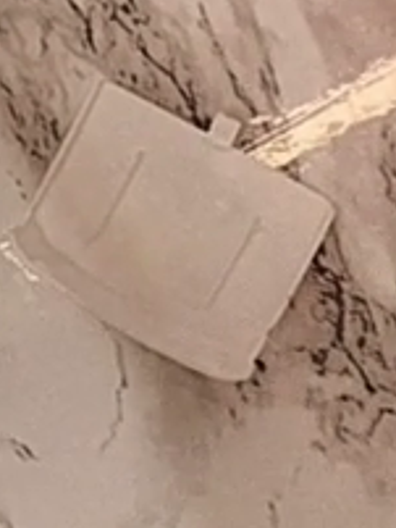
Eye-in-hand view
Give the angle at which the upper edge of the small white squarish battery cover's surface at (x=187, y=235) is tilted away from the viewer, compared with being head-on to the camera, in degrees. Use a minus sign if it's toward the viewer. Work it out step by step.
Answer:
Normal (right, down, forward): (0.03, 0.09, -1.00)
Result: -3
